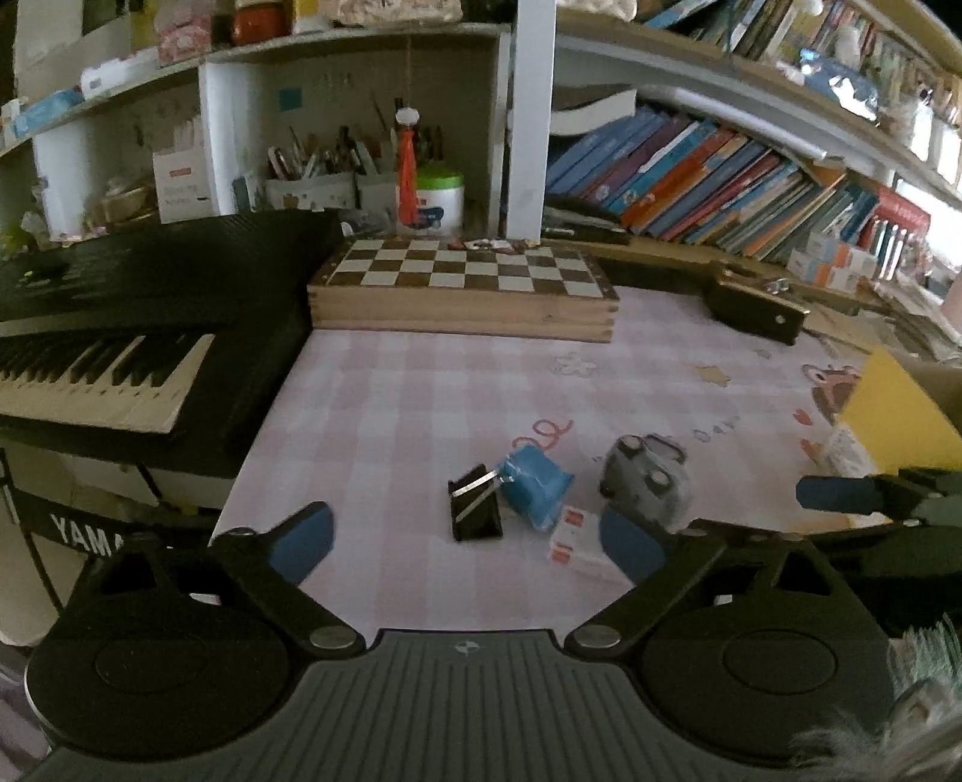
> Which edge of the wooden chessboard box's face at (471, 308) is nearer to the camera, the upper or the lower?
Upper
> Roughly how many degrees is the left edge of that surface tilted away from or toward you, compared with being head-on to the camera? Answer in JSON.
{"direction": "away", "degrees": 1}
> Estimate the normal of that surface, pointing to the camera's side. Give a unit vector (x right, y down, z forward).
x=0.00, y=0.53, z=-0.85
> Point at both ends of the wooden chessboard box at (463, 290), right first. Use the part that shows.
(617, 305) and (308, 284)
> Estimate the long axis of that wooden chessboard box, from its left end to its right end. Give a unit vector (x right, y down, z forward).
x=1.00, y=0.08, z=0.00
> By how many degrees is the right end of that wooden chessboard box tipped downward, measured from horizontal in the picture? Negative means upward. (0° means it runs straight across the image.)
4
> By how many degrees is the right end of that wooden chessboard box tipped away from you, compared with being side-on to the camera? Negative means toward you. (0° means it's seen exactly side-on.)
-4
